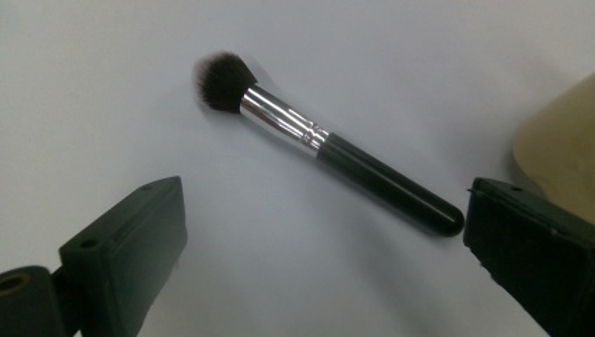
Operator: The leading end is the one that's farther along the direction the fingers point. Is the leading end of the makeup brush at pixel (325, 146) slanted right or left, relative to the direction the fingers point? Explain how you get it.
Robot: Ends: left (195, 66); right (461, 230)
Axis, right to left (right, down, forward): x=-0.83, y=-0.53, z=0.16
Fingers: x=-0.01, y=-0.31, z=0.95
Result: Left
